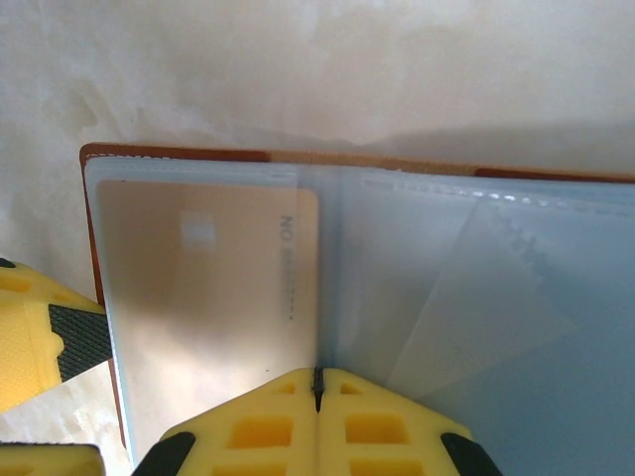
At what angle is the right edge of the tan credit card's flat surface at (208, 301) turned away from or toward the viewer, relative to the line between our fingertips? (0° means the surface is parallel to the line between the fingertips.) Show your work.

Normal (right, down, forward): x=-0.31, y=0.24, z=-0.92
Line between the fingertips: x=1.00, y=0.00, z=0.00
Result: Toward the viewer by 18°.

